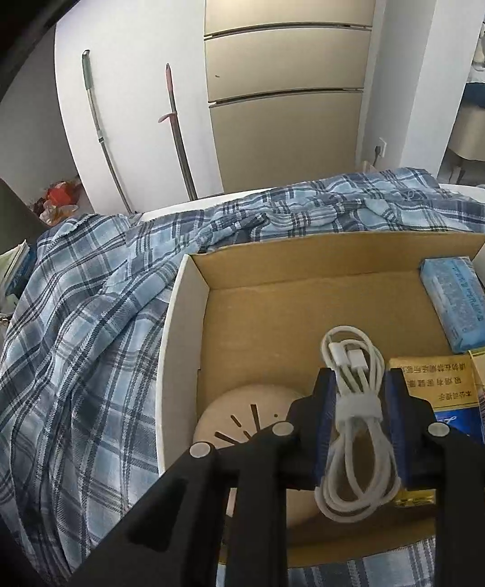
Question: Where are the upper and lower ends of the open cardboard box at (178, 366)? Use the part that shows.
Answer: (200, 260) and (173, 474)

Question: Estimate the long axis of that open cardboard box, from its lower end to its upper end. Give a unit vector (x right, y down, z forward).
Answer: x=0.07, y=-0.74, z=0.67

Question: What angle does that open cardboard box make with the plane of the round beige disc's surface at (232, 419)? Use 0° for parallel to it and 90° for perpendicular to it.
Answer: 4 degrees

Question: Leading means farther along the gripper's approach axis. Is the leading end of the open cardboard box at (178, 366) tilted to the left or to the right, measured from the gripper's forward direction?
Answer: left

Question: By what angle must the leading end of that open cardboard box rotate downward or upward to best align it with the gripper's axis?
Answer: turn it down by 36 degrees

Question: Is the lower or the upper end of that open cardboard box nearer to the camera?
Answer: lower

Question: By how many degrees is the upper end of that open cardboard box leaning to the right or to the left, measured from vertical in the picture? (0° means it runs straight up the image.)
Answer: right by 7 degrees

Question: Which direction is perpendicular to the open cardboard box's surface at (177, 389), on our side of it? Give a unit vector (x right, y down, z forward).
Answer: x=0.94, y=-0.19, z=-0.28

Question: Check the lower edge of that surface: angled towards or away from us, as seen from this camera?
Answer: towards

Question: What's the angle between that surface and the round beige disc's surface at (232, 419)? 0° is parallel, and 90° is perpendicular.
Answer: 75 degrees

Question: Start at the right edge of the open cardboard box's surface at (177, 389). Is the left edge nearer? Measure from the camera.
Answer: yes

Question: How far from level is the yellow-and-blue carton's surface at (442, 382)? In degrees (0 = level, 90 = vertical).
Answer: 4 degrees

